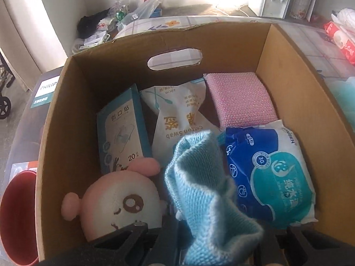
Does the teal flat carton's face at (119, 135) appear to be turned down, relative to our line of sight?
No
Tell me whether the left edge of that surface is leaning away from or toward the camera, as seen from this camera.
Away
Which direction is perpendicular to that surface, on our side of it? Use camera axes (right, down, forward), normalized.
(-0.40, -0.39, -0.83)
